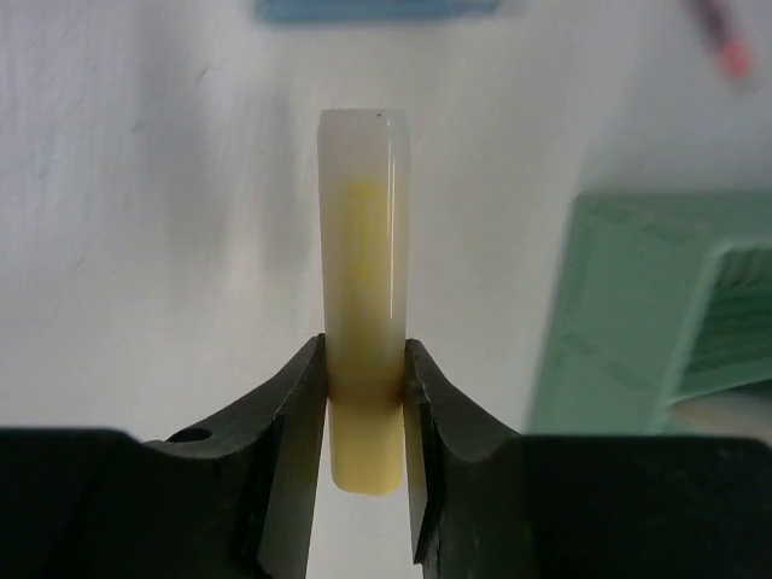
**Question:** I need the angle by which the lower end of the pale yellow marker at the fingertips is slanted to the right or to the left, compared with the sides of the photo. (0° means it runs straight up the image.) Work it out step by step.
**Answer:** Ends: lower (372, 495); upper (353, 109)
Result: 3 deg right

